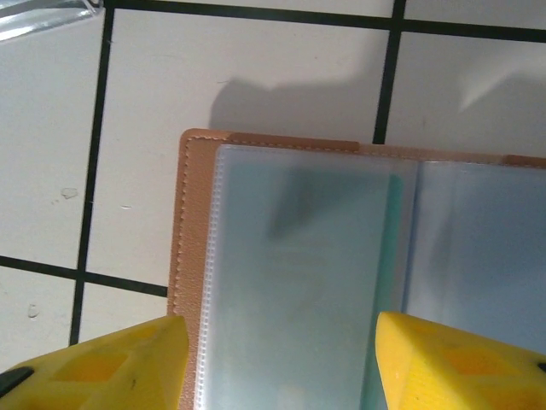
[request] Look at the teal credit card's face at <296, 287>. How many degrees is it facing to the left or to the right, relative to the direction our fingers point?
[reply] 9 degrees left
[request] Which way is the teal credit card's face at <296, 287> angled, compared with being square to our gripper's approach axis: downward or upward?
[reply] Up
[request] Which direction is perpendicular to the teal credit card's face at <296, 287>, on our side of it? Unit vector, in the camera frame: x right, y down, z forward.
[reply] (-0.15, 0.02, -0.99)
